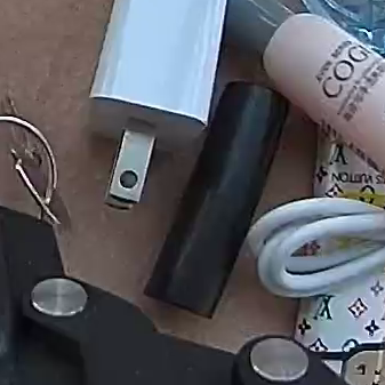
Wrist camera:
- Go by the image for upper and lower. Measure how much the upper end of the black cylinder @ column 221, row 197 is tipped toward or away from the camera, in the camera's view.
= Away from the camera by 10°.
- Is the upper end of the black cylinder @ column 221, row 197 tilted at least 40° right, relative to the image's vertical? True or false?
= False.
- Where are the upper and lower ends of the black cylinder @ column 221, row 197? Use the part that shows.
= column 258, row 83 and column 178, row 309
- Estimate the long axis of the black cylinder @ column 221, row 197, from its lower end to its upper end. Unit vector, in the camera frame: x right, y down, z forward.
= [0.32, -0.93, 0.17]
